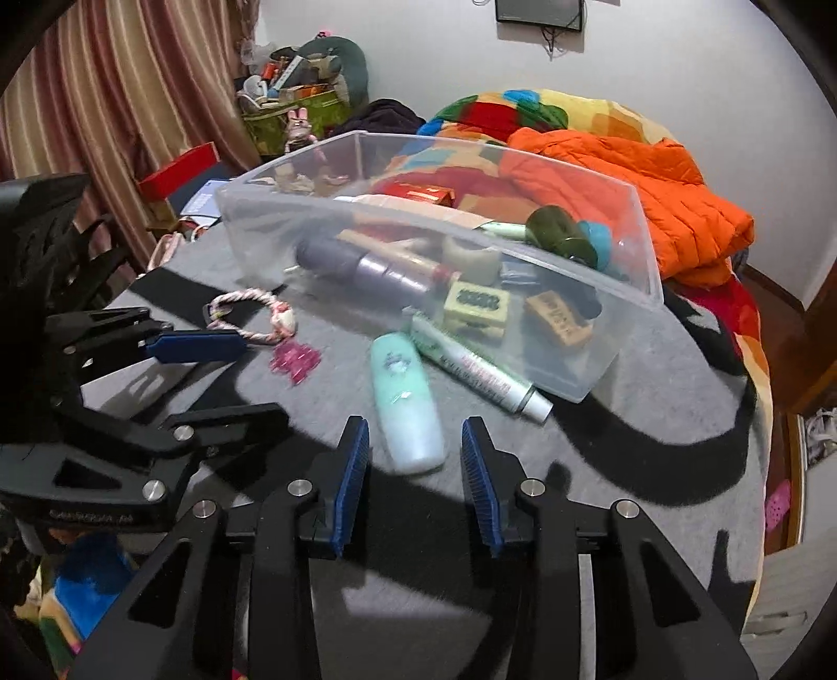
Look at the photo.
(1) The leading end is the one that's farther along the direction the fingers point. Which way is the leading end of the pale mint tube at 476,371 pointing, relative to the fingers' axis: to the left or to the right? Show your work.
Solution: Ends: left 405,324; right 547,417
Axis, right to left (right, down, forward): [-0.77, -0.50, 0.40]
Fingers: [-0.02, -0.23, 0.97]
Result: To the left.
